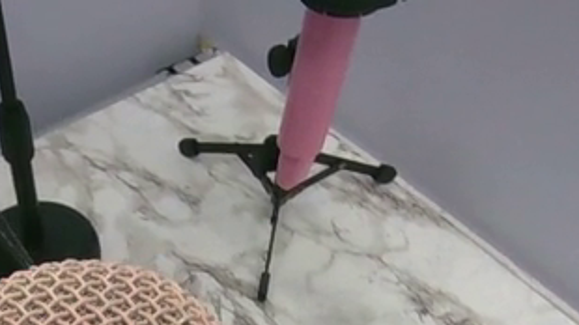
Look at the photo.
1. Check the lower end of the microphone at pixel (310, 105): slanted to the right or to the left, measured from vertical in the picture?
left
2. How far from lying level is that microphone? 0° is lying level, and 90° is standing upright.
86°
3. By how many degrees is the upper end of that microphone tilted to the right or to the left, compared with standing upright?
right by 3°
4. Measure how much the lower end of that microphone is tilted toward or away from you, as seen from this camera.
away by 37°
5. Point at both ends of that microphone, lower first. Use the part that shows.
(287, 190) and (335, 12)
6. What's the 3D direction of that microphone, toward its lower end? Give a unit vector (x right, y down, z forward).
x=-0.18, y=0.74, z=0.65
